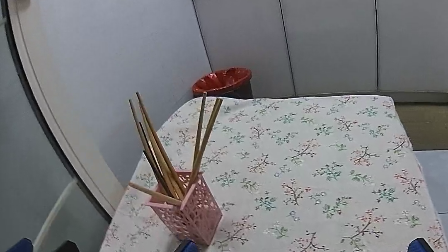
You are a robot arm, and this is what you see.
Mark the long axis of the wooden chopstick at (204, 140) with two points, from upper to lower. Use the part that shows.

(220, 98) and (191, 183)

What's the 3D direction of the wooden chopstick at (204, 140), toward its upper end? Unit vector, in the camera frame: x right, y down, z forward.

[0.34, -0.90, -0.26]

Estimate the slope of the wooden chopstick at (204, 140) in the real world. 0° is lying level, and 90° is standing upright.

50°

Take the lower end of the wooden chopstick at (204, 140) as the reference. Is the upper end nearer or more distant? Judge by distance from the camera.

Nearer

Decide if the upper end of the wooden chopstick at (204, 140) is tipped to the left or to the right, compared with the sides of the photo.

Right

